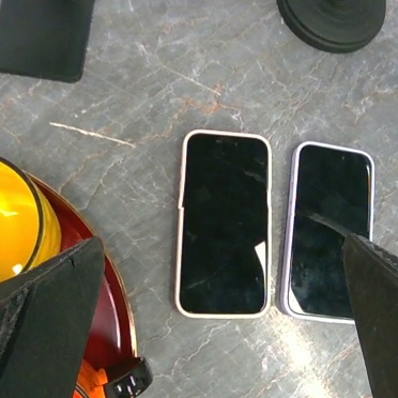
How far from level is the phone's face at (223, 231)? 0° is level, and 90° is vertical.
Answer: 1°
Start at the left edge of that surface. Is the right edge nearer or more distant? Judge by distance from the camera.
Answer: More distant
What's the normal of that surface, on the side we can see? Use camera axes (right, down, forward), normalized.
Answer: [0.14, -0.18, -0.97]
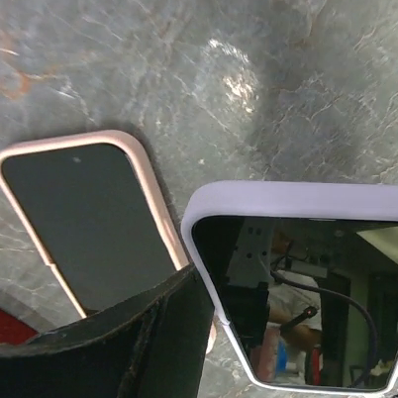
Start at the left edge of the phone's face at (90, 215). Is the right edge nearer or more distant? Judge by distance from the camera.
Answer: Nearer
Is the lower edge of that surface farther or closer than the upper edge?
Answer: Farther
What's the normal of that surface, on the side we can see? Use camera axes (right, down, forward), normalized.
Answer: [-0.30, 0.47, -0.83]
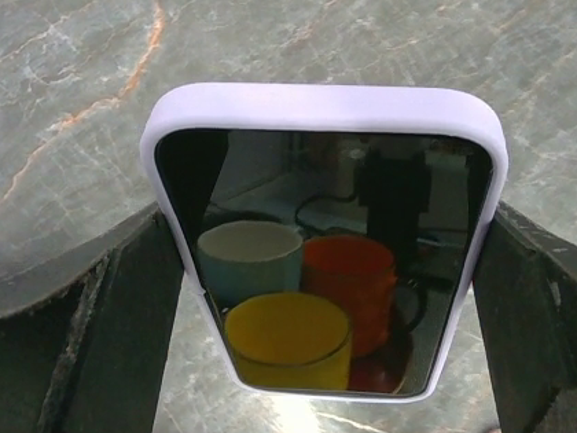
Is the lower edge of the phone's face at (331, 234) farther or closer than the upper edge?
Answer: Farther
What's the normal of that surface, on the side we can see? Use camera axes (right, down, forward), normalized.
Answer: [-0.10, 0.80, -0.59]
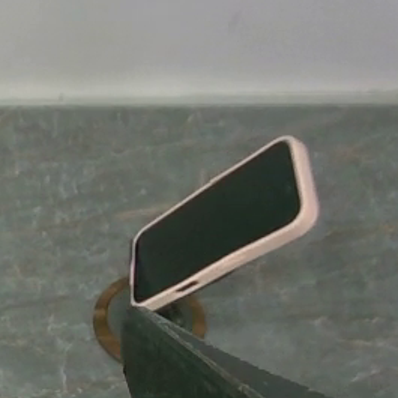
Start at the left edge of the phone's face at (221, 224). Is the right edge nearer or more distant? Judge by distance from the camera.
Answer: Nearer
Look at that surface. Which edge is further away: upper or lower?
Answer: The upper edge
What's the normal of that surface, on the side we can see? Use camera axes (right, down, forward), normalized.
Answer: [-0.73, -0.42, -0.54]
